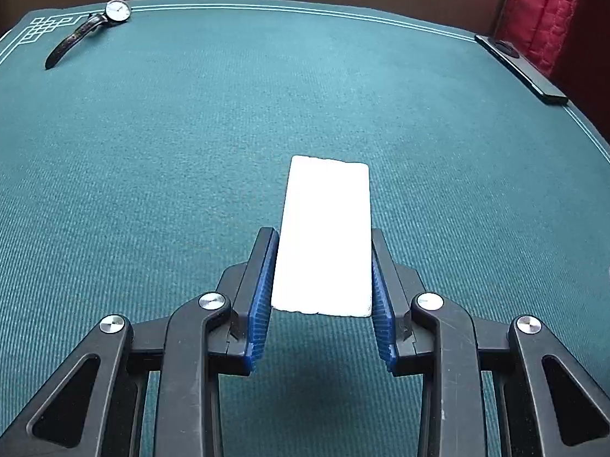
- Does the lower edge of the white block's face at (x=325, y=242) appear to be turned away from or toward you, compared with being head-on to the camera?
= toward
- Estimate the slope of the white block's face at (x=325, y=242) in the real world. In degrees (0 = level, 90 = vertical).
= 7°
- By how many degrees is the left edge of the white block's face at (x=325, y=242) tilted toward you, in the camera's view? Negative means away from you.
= 7
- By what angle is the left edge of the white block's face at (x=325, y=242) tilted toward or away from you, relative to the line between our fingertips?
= toward by 4°
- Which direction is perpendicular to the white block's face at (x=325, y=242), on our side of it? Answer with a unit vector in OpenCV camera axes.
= (0.06, -0.47, -0.88)
